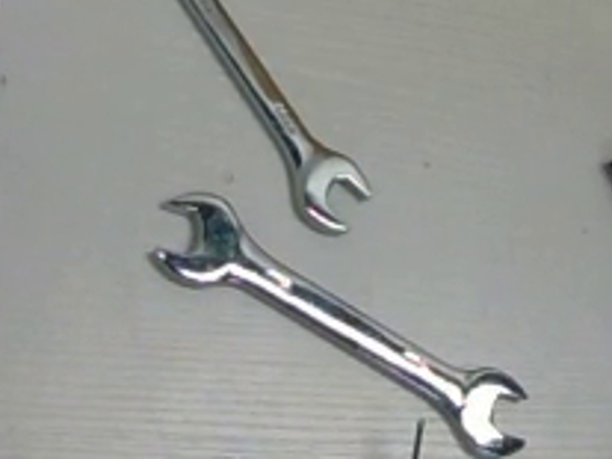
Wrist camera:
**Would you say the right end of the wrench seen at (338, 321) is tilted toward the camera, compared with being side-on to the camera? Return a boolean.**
false

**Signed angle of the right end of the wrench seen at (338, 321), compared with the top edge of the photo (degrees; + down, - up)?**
31

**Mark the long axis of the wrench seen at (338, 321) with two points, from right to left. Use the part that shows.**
(528, 435) and (159, 214)

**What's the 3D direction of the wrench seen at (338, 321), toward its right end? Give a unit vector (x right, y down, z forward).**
x=0.85, y=0.49, z=0.20

